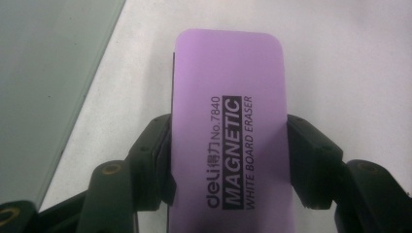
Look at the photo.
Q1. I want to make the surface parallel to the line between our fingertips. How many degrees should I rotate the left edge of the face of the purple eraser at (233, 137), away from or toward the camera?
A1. Turn it away from the camera by 6 deg.

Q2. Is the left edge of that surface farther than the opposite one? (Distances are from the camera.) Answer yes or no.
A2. No.

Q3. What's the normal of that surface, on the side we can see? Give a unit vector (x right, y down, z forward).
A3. x=0.11, y=-0.18, z=-0.98

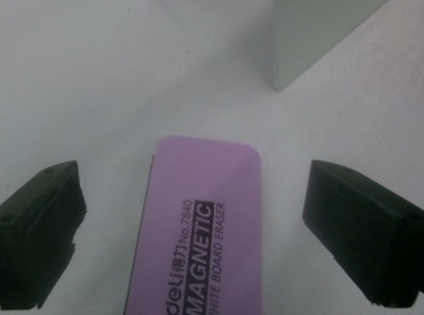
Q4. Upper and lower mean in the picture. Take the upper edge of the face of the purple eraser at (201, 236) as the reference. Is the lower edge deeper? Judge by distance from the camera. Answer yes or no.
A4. No.

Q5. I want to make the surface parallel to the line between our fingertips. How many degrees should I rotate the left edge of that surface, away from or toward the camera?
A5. Turn it away from the camera by 1 deg.

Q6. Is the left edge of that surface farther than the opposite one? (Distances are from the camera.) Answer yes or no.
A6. No.

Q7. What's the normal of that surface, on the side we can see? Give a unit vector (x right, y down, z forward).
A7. x=0.17, y=-0.45, z=-0.88

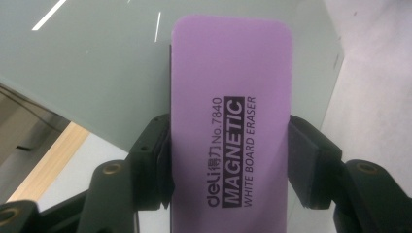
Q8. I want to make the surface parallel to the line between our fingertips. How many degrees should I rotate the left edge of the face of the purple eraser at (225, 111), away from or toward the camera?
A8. Turn it away from the camera by 5 deg.

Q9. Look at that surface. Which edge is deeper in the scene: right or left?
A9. Right.

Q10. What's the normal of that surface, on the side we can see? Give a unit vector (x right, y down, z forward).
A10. x=0.09, y=0.00, z=-1.00

